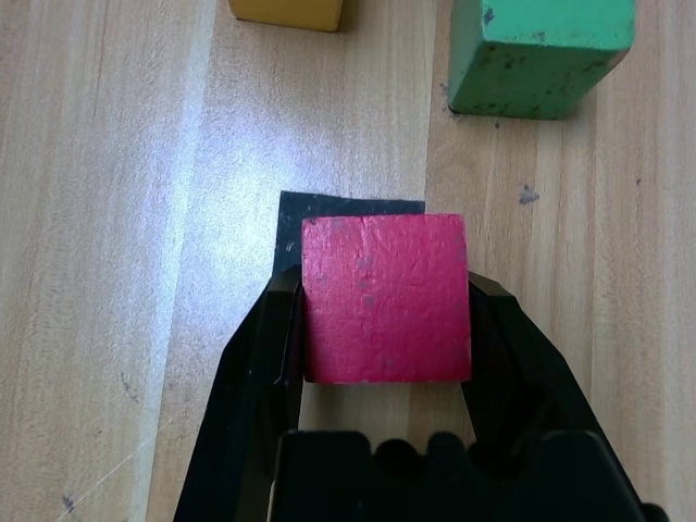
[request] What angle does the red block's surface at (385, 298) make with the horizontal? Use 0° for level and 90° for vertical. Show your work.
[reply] Normal (right, down, forward): [-0.03, -0.06, -1.00]
Up: [-0.01, -0.17, -0.99]
Result: 7°.
